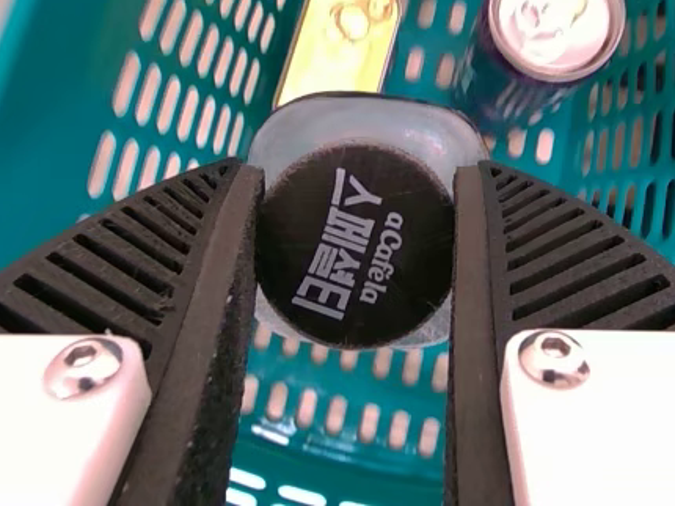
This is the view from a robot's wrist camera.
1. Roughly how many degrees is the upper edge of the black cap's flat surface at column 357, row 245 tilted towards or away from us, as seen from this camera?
towards by 12 deg
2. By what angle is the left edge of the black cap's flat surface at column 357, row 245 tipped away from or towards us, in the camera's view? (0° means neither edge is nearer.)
away by 5 deg
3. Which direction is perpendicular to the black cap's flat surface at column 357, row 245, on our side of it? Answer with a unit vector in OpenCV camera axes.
(-0.12, 0.22, -0.97)
